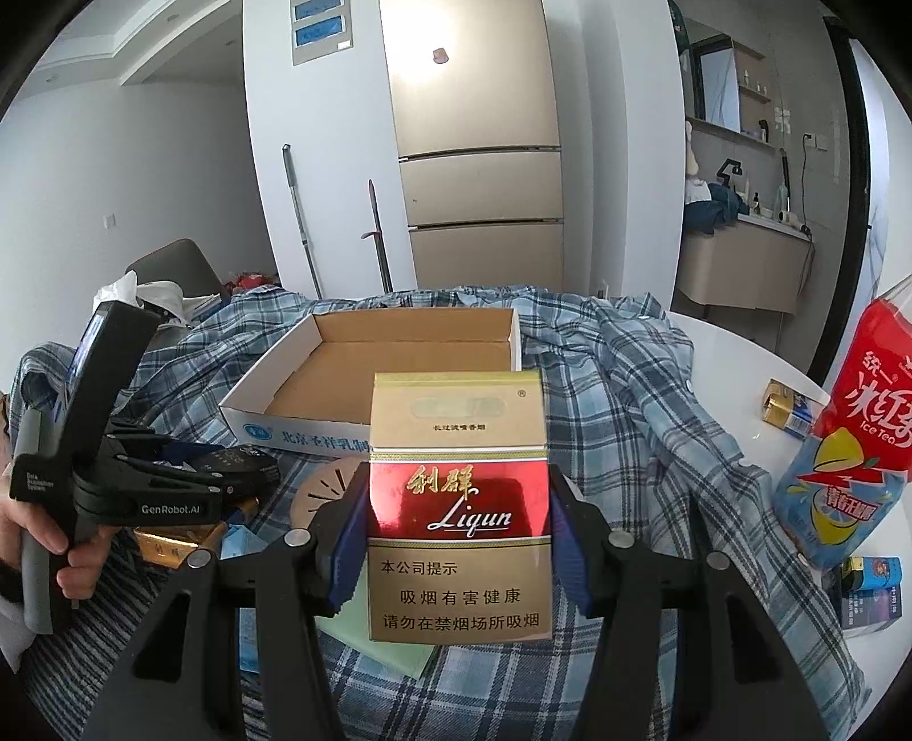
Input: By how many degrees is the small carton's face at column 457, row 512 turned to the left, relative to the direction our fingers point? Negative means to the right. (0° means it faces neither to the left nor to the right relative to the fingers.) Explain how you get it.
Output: Normal (right, down, forward): x=-0.04, y=-0.38, z=-0.93
Fingers: x=0.00, y=-0.23, z=0.97
Result: 3
